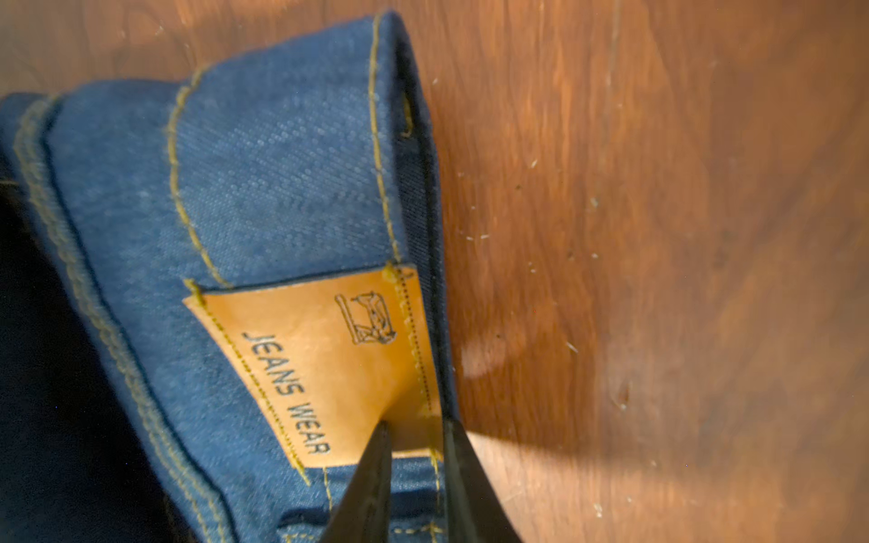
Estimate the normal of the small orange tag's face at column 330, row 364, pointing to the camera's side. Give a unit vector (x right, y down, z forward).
x=0.00, y=0.44, z=-0.90
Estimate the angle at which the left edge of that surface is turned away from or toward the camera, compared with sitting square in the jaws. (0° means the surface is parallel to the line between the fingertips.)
Away by 3°.
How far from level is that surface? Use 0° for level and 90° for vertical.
18°.
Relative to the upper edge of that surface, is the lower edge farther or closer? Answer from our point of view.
Farther.
